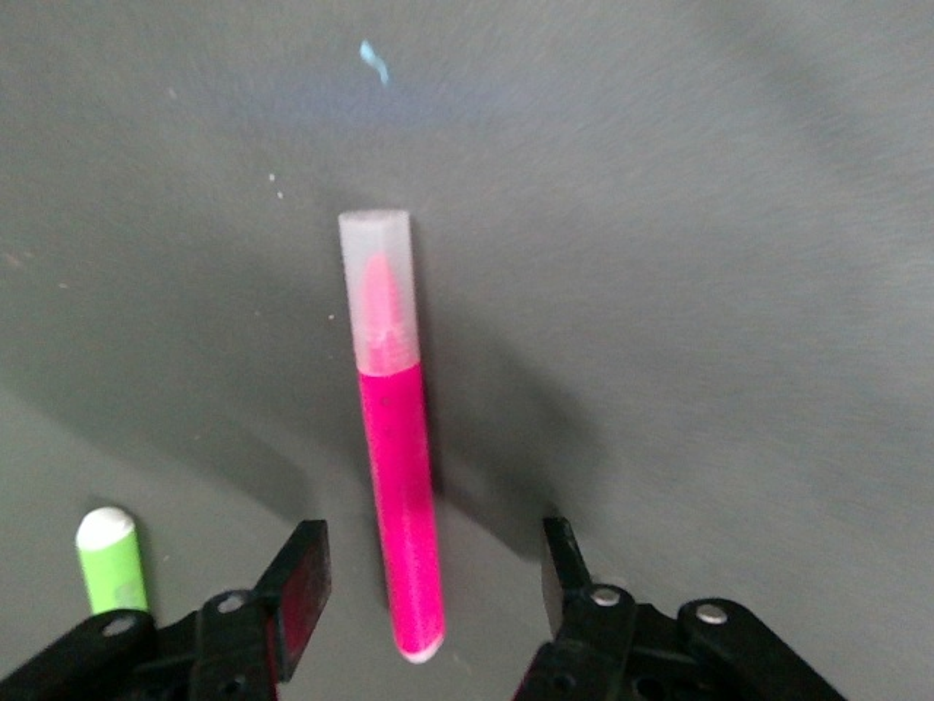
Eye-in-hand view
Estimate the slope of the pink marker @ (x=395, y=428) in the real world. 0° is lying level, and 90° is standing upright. 5 degrees
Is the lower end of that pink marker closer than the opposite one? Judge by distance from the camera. nope
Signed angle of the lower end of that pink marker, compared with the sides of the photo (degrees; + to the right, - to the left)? 6
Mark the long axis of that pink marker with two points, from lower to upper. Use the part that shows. (x=420, y=663) and (x=373, y=210)
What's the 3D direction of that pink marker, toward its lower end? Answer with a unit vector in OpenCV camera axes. (0.05, 0.95, 0.32)
